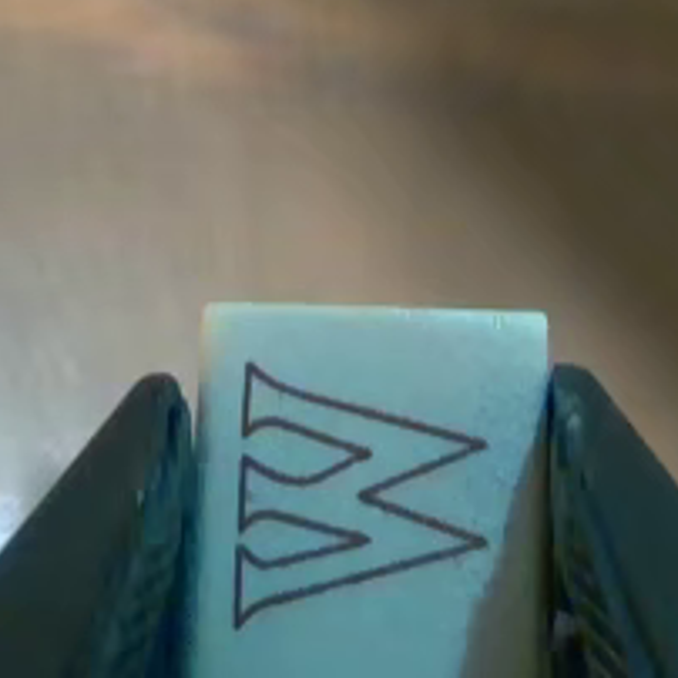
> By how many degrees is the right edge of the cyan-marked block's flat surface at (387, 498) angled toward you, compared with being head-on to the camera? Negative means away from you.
-3
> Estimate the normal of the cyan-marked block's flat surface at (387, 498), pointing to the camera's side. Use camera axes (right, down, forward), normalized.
x=0.02, y=-0.14, z=-0.99
